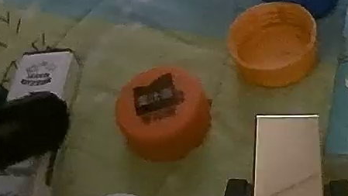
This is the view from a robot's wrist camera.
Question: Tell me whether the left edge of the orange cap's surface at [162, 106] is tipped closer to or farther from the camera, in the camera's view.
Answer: Farther

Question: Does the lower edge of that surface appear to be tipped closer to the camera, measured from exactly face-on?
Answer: Yes

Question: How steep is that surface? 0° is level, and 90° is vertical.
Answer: 1 deg

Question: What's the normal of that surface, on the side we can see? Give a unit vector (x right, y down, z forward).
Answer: x=-0.29, y=-0.56, z=-0.77

